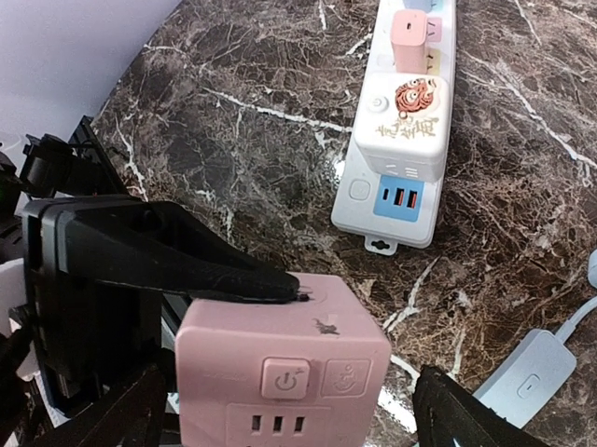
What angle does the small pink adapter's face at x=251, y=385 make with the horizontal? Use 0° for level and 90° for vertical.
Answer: 35°
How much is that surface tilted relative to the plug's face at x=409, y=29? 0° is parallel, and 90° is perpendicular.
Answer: 35°
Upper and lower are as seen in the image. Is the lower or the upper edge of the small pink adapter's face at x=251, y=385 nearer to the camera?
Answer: upper
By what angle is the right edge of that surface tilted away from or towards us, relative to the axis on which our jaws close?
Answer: away by 5°
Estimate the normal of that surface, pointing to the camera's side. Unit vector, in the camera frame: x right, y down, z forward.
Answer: [0.11, 0.12, -0.99]
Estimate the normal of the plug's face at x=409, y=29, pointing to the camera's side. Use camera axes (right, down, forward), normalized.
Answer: [-0.40, -0.19, -0.90]
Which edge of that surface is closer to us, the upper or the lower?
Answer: lower
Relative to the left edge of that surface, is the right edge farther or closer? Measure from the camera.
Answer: closer
